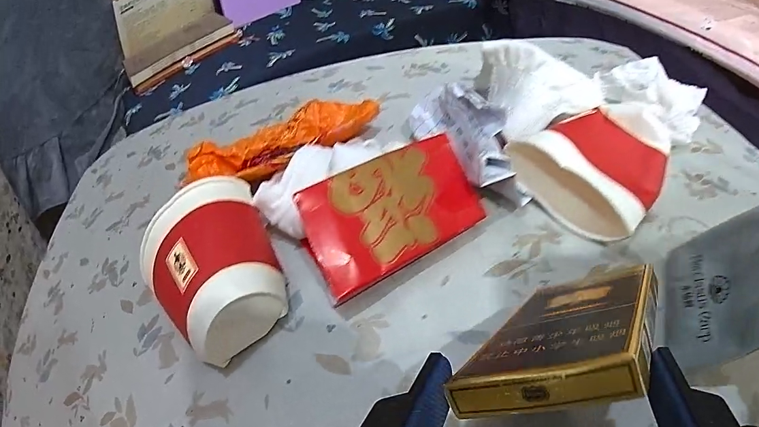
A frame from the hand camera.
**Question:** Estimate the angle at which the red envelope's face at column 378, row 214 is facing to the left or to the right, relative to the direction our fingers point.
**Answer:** right by 37 deg

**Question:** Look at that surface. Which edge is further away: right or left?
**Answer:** right

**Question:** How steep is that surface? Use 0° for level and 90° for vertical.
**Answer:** 39 deg

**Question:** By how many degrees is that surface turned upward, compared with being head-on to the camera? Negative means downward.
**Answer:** 15

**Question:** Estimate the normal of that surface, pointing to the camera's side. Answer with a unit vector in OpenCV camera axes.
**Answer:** [0.22, -0.26, -0.94]

